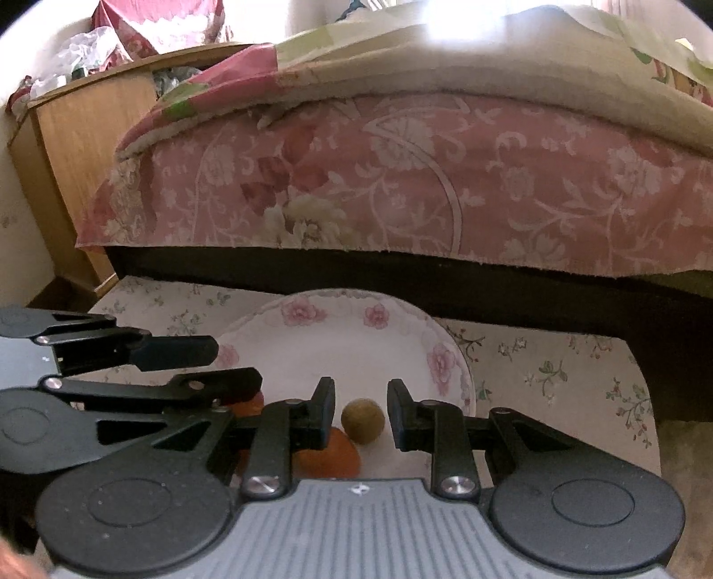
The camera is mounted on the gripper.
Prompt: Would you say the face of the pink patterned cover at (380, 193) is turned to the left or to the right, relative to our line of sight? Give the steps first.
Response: Normal (right, down, forward): x=-0.37, y=0.29, z=-0.88
Result: To the left

